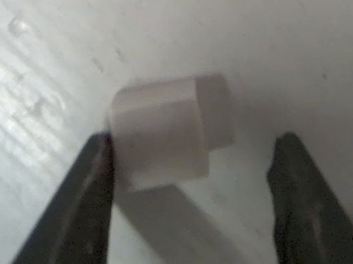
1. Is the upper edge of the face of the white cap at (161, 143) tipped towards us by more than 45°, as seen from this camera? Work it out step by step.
Normal (right, down, forward): x=-0.03, y=0.45, z=-0.89
Result: no
